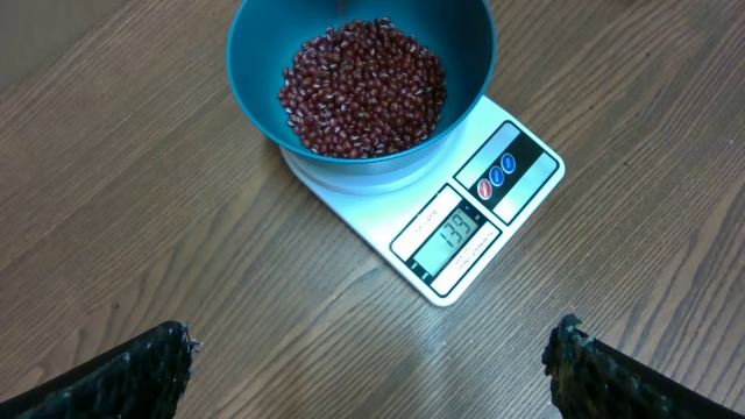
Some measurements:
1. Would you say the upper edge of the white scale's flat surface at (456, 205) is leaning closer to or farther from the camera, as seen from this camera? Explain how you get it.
Normal (right, down, forward): [0.01, -0.22, -0.98]
Result: Farther from the camera.
